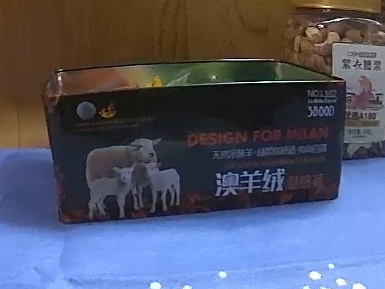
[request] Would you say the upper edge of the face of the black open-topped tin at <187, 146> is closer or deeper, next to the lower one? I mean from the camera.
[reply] Closer
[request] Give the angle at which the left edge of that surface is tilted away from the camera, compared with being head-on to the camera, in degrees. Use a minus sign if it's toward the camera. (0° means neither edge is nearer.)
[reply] -14
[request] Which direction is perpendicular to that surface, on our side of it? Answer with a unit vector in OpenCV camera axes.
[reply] (0.24, 0.27, -0.93)
